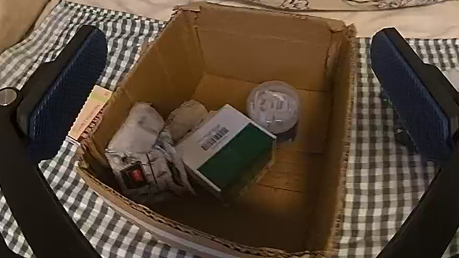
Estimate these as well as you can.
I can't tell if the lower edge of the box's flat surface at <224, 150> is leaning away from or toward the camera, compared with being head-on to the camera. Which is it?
Toward
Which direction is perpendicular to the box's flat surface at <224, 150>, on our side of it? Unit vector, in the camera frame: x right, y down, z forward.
(-0.05, -0.47, -0.88)
